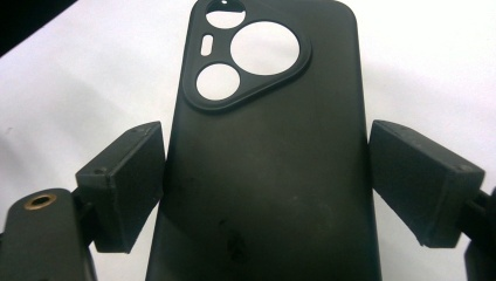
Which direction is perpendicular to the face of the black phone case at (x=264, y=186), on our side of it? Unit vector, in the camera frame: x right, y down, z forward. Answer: [-0.03, -0.26, -0.96]
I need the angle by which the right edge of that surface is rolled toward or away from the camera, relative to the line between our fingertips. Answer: 2 degrees toward
